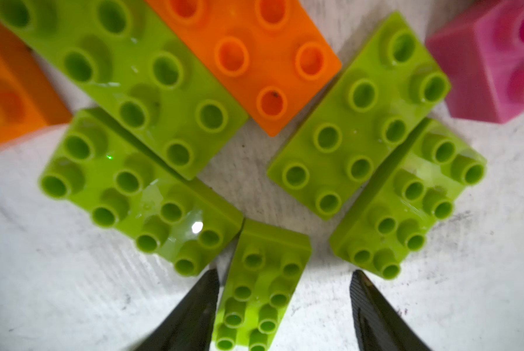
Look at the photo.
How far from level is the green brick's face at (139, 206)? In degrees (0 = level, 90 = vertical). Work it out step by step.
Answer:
Normal (right, down, forward): x=-0.02, y=0.31, z=-0.95
Up: x=-0.01, y=0.32, z=-0.95
Result: 1 degree
